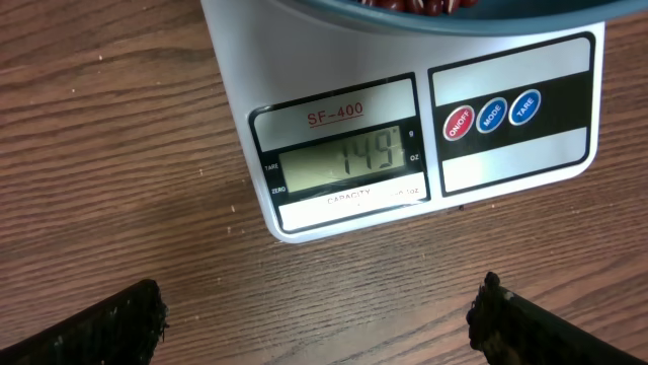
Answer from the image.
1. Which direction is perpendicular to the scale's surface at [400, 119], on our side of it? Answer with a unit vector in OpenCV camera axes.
[0.06, 0.30, -0.95]
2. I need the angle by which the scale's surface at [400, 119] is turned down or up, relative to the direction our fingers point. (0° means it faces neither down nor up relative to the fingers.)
up by 8°
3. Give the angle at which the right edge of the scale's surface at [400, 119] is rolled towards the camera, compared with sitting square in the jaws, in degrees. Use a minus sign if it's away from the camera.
-4
